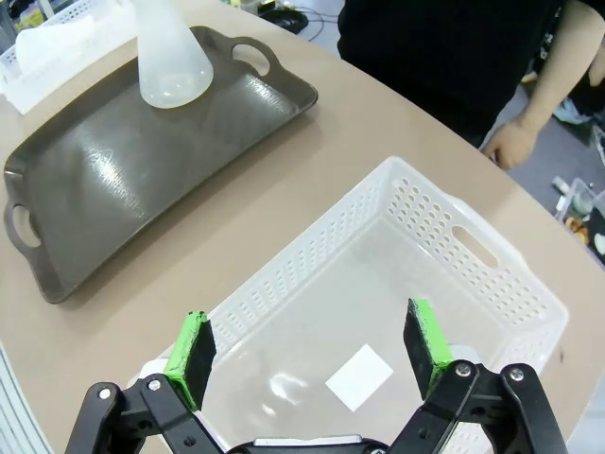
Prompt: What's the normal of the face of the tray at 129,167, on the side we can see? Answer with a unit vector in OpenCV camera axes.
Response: (0.00, -0.44, -0.90)

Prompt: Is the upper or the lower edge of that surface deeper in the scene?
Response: the upper edge

